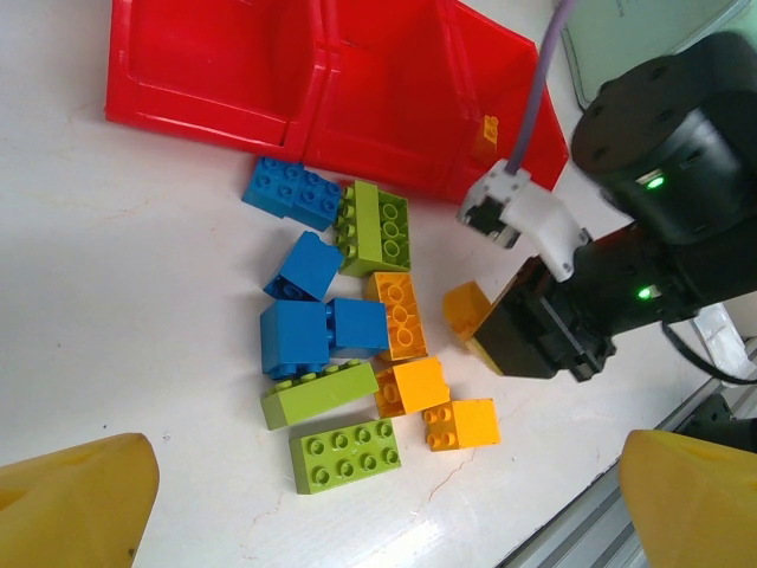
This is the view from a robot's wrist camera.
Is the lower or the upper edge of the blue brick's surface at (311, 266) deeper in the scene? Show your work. Normal (right, down, forward): x=0.50, y=-0.33, z=-0.80
Result: Upper
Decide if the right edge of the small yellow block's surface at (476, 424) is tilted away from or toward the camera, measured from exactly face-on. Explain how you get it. Normal (right, down, forward): x=0.50, y=-0.33, z=-0.80
Result: Away
